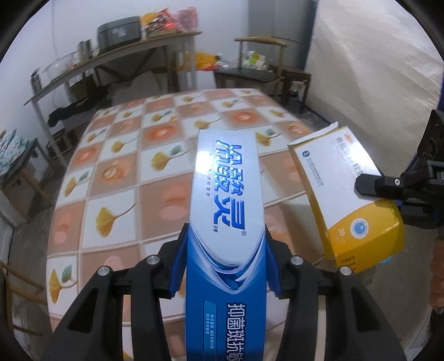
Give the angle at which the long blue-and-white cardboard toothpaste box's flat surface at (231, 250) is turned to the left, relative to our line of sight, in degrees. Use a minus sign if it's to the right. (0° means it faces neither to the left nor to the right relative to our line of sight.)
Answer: -11
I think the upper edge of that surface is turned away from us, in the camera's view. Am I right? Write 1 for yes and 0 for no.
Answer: 1
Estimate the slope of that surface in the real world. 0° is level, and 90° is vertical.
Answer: 13 degrees
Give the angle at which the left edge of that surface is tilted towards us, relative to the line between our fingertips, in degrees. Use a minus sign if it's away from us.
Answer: 7
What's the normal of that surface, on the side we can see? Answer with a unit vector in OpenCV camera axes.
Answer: x=0.13, y=-0.54, z=-0.83
